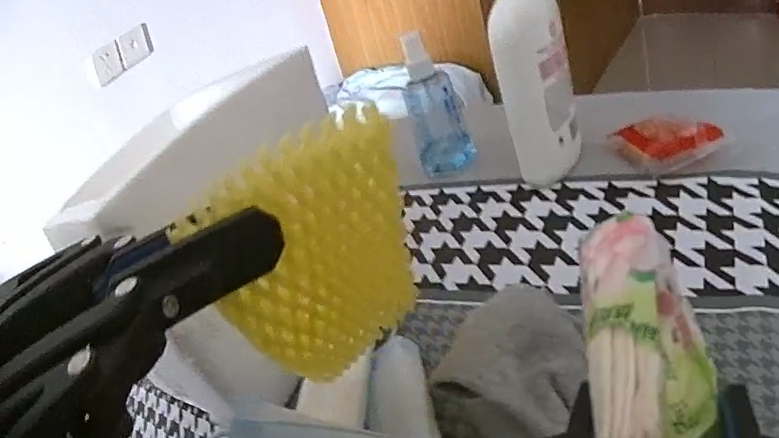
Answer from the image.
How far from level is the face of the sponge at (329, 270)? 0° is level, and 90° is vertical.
80°.
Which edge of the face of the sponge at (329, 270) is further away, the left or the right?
Right.
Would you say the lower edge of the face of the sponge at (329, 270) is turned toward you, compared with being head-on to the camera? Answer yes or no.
No.
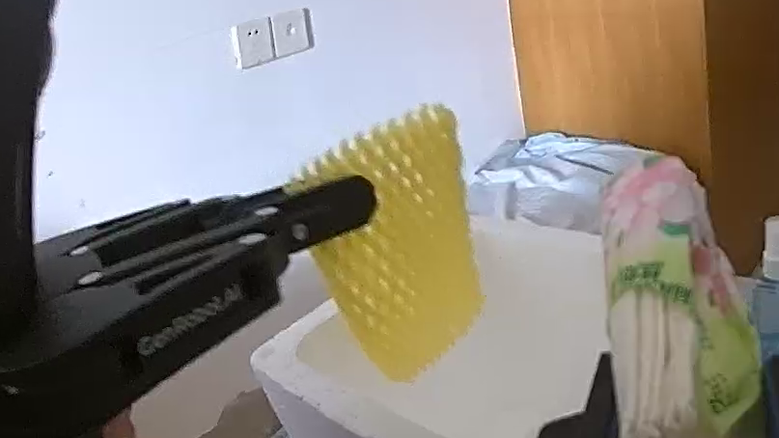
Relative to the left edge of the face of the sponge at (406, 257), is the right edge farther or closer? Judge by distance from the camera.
Farther.
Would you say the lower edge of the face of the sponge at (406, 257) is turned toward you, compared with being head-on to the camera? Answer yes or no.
No.
